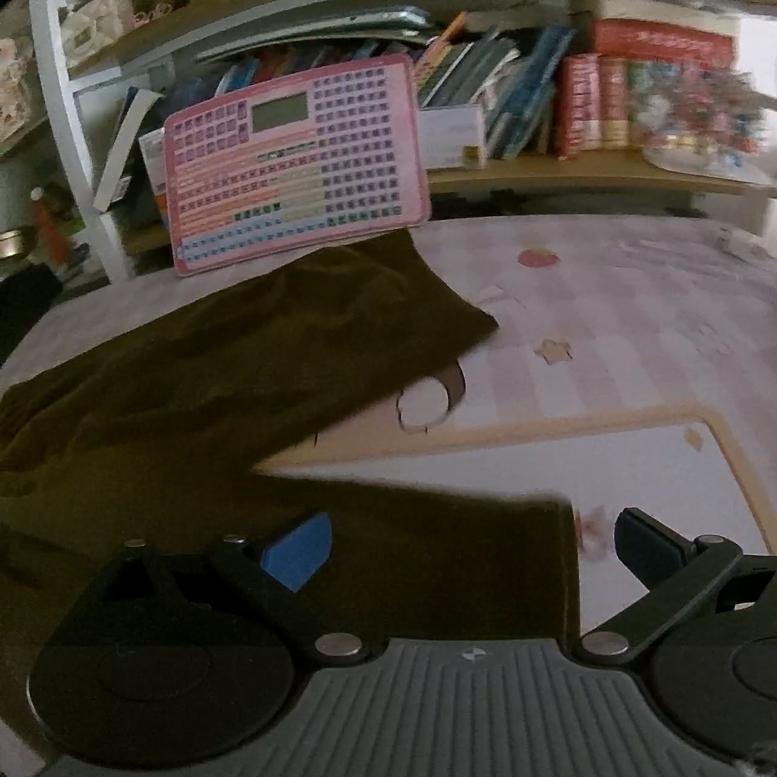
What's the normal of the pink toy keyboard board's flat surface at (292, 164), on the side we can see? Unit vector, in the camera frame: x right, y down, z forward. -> x=-0.07, y=0.28, z=-0.96
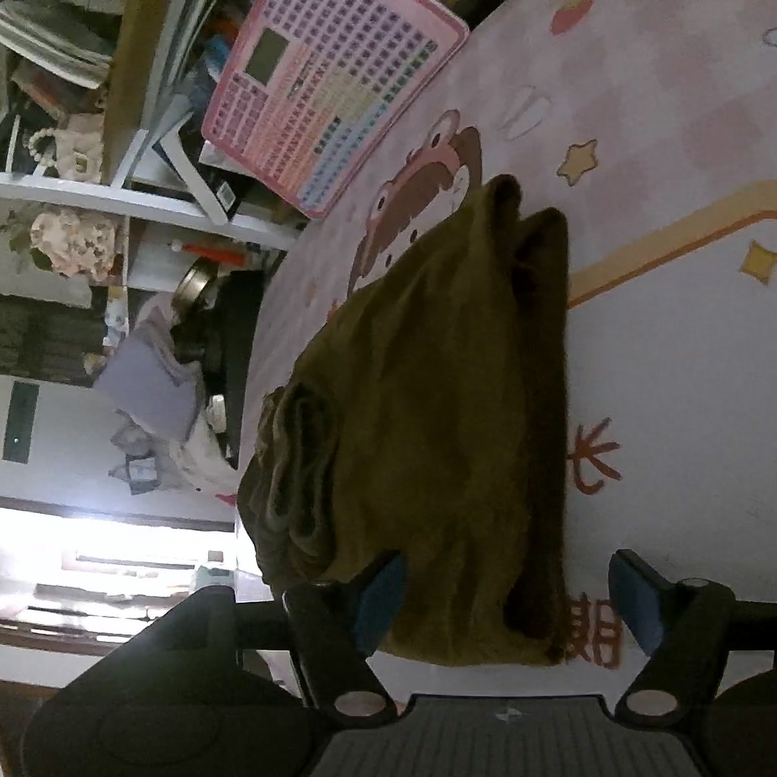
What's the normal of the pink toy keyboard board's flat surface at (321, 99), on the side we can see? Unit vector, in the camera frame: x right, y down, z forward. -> x=-0.41, y=0.74, z=-0.53
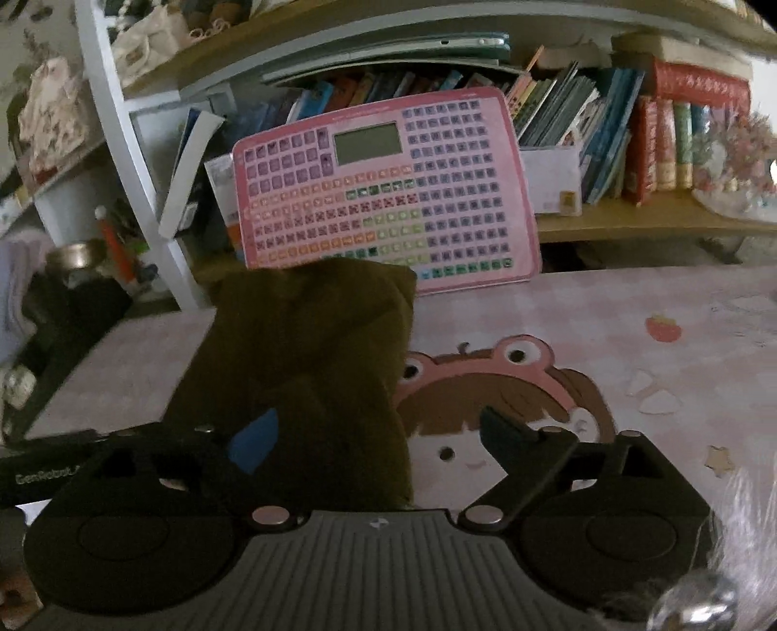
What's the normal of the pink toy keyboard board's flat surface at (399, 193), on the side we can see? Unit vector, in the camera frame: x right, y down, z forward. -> x=-0.11, y=0.14, z=-0.98
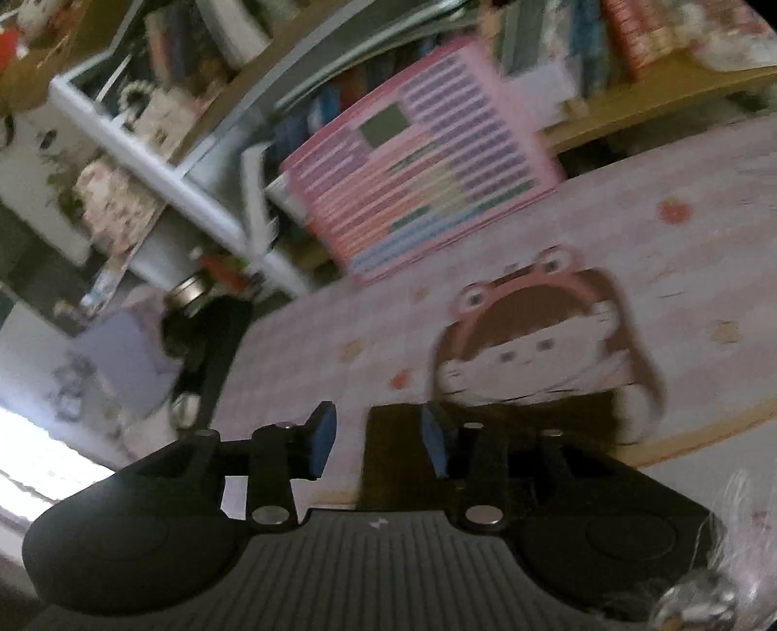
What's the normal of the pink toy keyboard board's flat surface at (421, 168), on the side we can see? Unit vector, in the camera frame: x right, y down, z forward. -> x=-0.32, y=0.44, z=-0.84
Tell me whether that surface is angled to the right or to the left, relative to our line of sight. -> left
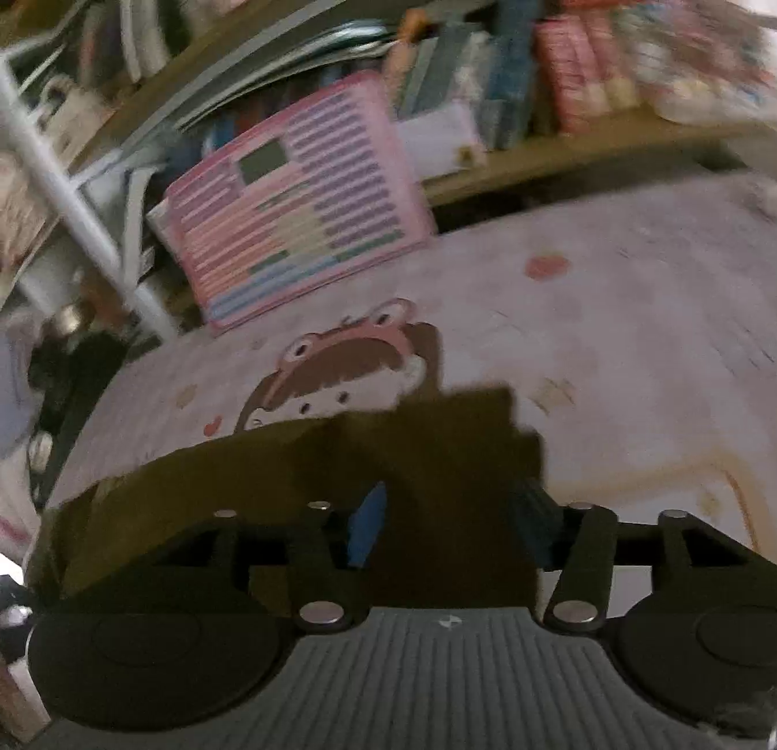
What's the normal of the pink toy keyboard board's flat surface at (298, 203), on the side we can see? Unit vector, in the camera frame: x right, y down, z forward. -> x=-0.25, y=0.33, z=-0.91
